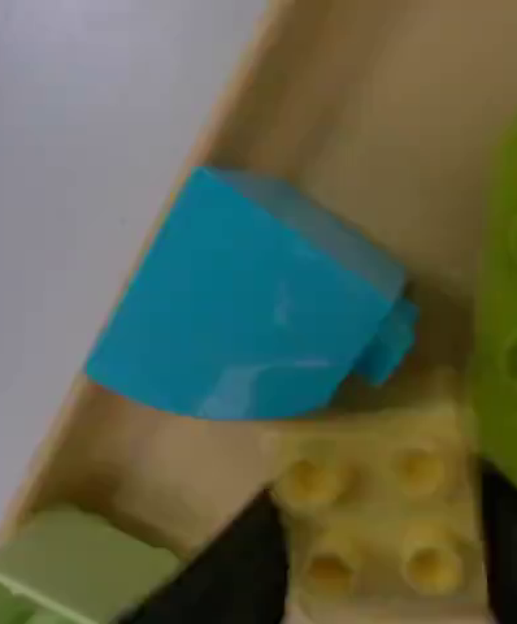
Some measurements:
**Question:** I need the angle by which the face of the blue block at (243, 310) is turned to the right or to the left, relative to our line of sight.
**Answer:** Left by 19 degrees

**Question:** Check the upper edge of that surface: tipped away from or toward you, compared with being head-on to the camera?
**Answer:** Toward

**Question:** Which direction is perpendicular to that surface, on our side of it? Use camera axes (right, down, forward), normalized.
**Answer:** x=-0.30, y=0.19, z=-0.93

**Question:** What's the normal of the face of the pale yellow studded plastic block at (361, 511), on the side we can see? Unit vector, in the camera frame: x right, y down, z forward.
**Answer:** x=-0.23, y=0.10, z=-0.97

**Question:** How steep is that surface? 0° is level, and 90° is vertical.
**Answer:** 8 degrees

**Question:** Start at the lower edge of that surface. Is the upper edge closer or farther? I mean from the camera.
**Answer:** Closer

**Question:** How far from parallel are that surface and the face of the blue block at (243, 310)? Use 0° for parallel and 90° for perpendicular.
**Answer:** 7 degrees

